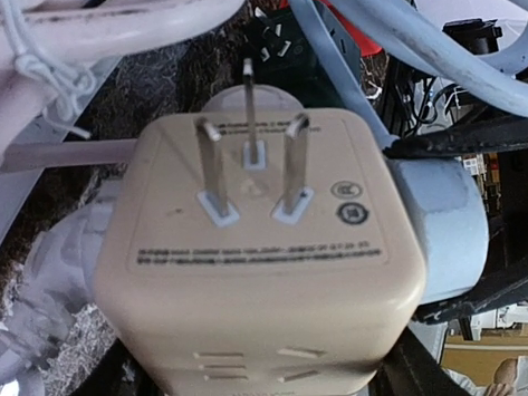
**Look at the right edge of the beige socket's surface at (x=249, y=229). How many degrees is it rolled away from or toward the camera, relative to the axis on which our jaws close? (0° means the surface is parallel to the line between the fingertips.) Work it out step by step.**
Normal (right, down, forward): (0.00, -0.68, -0.74)
Line between the fingertips: (1.00, -0.02, -0.02)
Result: away from the camera by 1°

